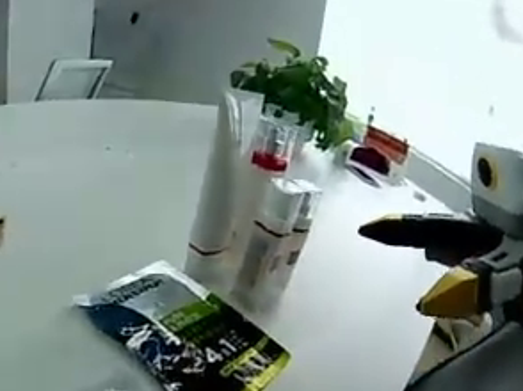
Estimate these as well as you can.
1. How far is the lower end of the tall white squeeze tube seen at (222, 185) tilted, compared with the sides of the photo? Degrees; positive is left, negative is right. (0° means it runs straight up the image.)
12
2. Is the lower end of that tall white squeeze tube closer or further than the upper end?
Further
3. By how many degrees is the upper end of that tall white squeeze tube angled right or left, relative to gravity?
1 deg left
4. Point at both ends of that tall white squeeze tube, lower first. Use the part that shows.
(198, 280) and (240, 90)
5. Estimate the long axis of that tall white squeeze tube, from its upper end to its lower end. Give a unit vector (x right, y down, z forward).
(-0.28, 0.91, 0.31)
